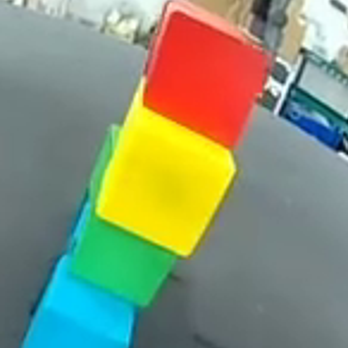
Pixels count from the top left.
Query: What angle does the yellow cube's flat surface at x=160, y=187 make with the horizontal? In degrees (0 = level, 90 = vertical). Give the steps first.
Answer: Normal (right, down, forward): x=0.04, y=0.34, z=-0.94
Up: x=0.41, y=-0.84, z=-0.37
Result: 86°
